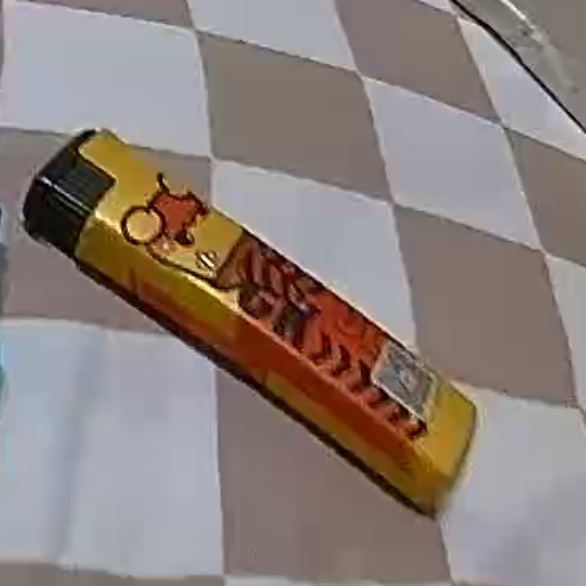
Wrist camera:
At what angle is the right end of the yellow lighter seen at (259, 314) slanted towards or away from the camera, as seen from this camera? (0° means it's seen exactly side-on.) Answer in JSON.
{"direction": "away", "degrees": 2}

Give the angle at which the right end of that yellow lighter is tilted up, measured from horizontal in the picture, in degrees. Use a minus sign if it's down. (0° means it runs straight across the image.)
-38

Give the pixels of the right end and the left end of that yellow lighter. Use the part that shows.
(458, 480) and (46, 161)

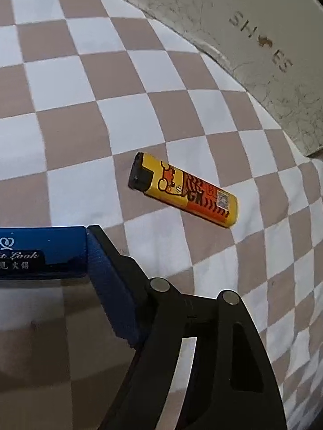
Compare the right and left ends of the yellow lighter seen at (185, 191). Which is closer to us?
left

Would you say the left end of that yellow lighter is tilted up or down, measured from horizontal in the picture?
up

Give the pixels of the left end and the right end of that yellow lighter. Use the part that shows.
(131, 167) and (237, 217)

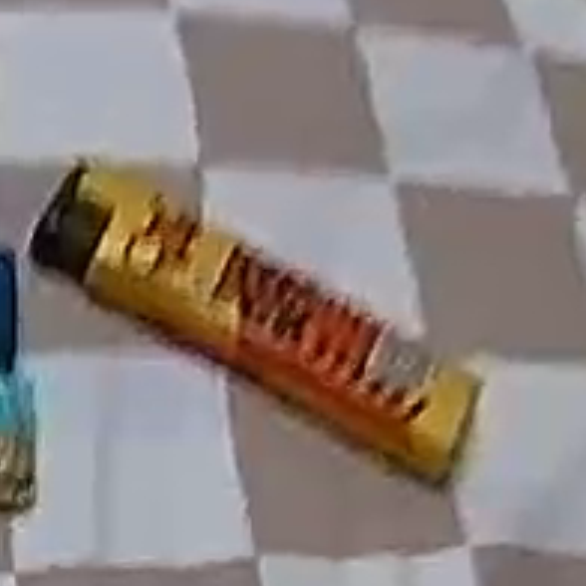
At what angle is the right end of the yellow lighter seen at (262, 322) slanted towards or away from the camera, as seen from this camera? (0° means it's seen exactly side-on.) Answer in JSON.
{"direction": "away", "degrees": 1}

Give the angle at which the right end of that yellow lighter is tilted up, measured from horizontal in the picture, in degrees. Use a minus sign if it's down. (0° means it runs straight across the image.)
-32

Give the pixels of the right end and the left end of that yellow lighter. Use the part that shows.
(470, 453) and (48, 195)

